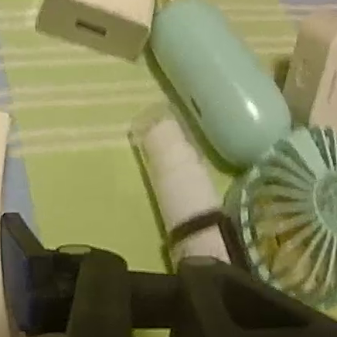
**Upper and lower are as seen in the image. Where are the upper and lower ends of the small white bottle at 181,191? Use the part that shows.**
154,110 and 206,272

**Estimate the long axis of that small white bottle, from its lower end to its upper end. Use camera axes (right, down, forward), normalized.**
x=-0.30, y=-0.84, z=0.45

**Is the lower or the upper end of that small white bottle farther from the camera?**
the upper end

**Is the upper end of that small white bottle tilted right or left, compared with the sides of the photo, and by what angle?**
18° left

